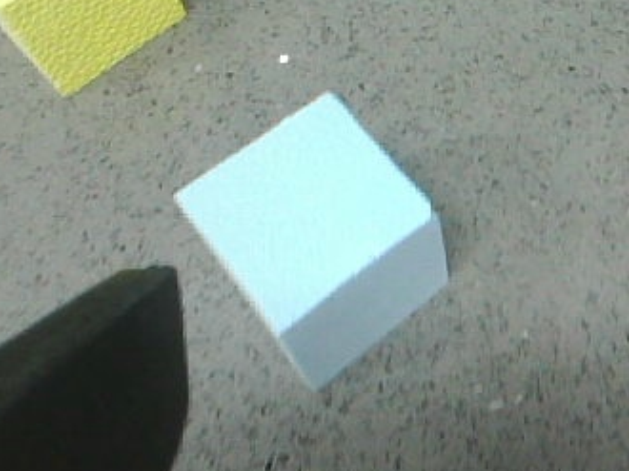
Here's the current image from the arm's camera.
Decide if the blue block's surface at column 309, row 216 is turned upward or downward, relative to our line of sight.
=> up
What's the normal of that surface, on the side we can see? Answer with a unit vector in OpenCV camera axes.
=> [-0.19, -0.42, -0.89]
